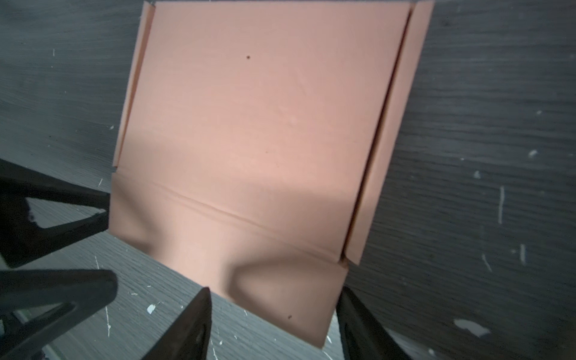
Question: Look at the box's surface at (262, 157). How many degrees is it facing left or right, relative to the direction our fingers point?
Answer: 23° left

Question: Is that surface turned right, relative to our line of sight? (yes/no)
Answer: no

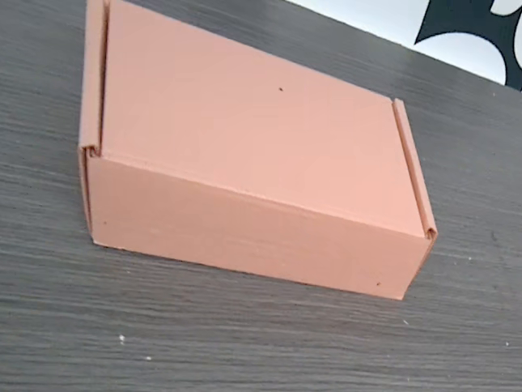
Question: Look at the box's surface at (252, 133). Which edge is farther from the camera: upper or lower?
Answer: the upper edge

